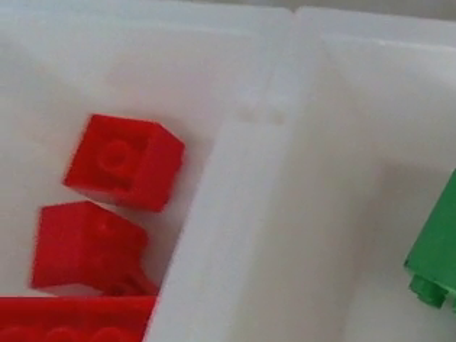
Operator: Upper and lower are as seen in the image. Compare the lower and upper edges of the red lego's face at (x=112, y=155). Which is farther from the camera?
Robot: Upper.
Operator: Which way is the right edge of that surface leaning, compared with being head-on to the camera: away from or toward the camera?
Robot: Toward.
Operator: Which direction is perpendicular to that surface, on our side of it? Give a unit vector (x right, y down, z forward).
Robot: (-0.39, -0.33, -0.86)
